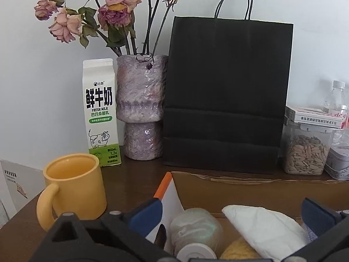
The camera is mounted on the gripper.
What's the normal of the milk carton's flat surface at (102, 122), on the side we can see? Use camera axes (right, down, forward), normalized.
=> (0.40, 0.23, -0.89)
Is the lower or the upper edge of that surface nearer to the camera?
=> Upper.
